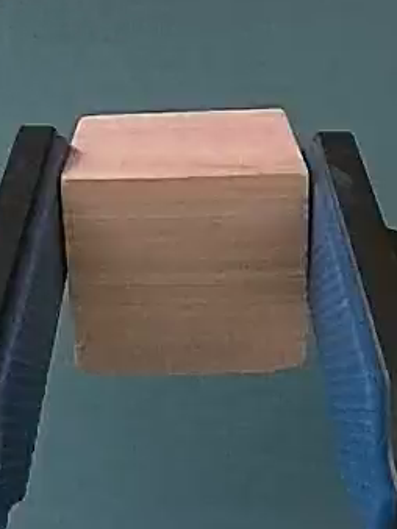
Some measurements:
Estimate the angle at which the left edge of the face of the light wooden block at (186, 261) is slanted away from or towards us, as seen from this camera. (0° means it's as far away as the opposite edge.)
0 degrees
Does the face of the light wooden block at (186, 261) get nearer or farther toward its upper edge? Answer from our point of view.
nearer
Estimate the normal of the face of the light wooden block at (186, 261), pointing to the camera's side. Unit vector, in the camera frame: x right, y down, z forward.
[0.02, 0.53, -0.85]
